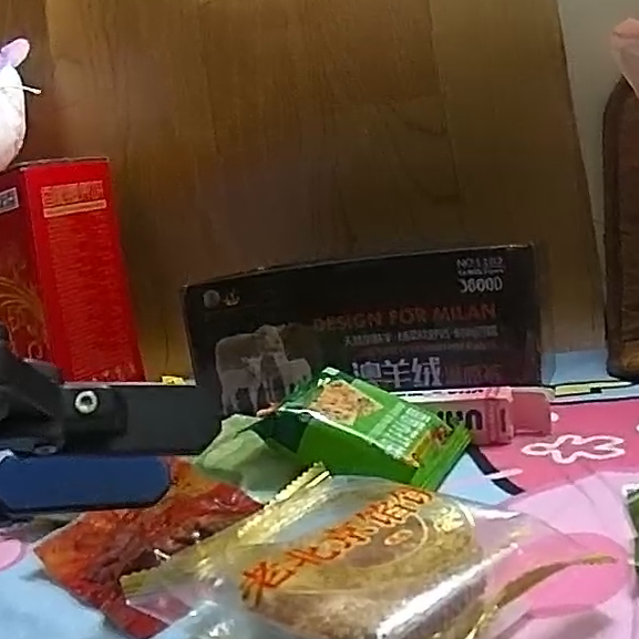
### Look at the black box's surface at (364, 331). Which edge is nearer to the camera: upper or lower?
upper

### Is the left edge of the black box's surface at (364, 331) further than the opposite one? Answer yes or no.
yes

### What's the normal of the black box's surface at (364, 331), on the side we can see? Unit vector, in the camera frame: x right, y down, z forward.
(-0.32, 0.13, -0.94)

